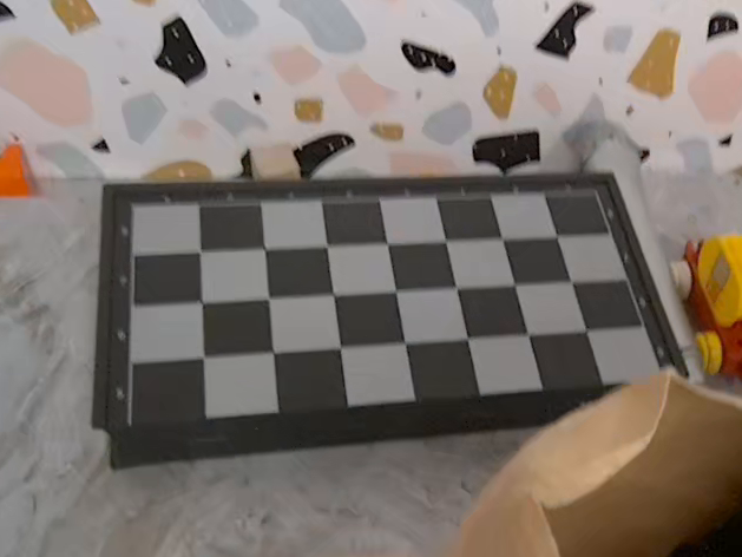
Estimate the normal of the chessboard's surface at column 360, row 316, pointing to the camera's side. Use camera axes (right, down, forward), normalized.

(0.05, -0.67, -0.74)

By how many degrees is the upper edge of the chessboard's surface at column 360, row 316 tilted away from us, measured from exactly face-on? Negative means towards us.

40

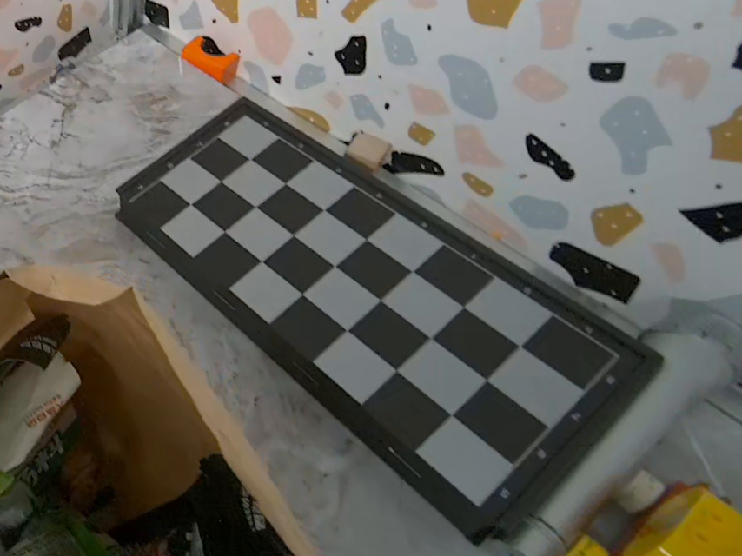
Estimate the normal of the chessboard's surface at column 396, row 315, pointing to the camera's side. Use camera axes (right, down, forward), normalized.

(0.31, -0.52, -0.79)

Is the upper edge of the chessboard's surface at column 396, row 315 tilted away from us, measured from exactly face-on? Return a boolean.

true

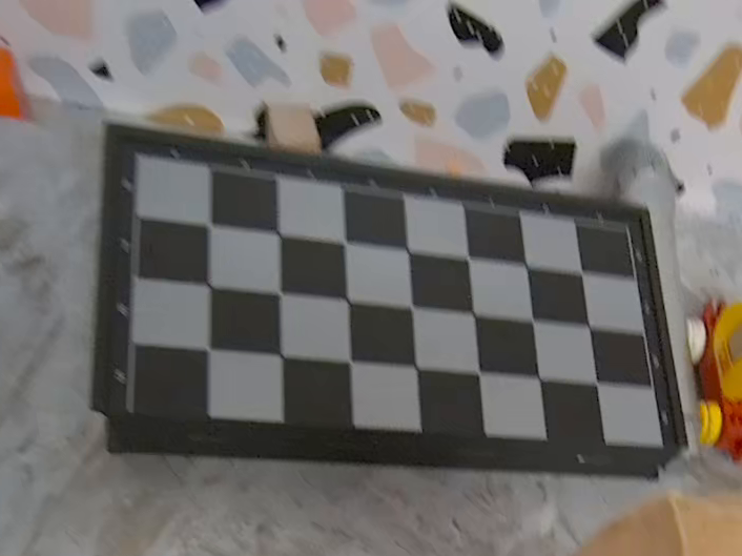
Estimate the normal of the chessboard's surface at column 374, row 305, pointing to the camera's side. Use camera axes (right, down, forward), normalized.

(0.15, -0.64, -0.75)

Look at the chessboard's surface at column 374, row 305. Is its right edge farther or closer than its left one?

farther

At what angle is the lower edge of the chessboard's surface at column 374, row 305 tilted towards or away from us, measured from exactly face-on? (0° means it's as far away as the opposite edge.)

39° towards us

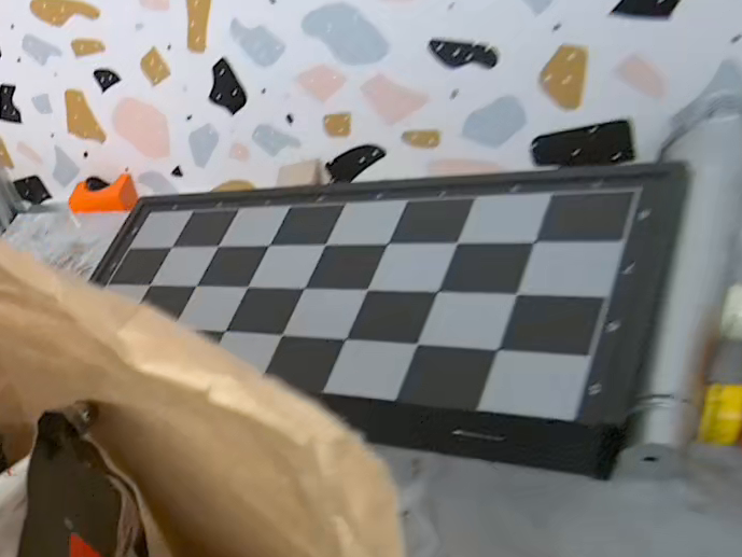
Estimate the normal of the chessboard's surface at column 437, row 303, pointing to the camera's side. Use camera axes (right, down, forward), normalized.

(-0.13, -0.74, -0.66)

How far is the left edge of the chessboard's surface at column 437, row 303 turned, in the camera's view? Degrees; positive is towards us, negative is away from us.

-6

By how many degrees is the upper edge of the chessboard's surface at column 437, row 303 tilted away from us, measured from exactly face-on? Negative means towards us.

47

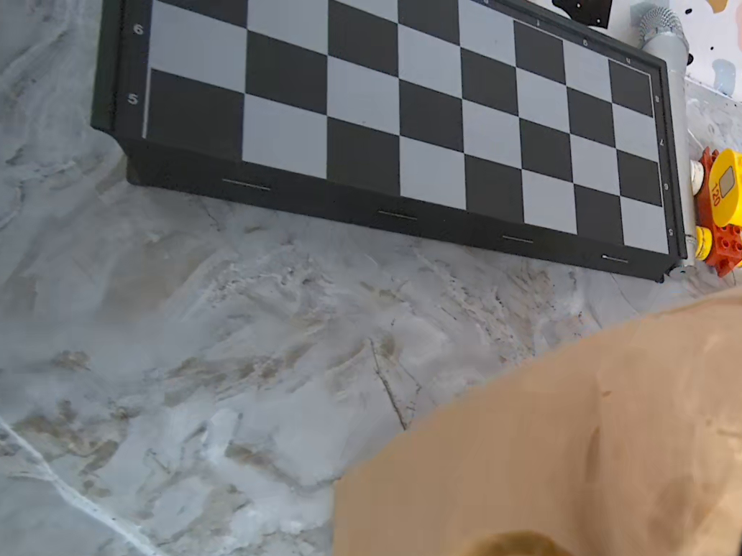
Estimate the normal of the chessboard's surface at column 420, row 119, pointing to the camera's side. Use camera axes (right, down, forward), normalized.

(0.02, -0.44, -0.90)

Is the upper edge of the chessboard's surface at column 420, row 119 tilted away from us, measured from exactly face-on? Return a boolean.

true

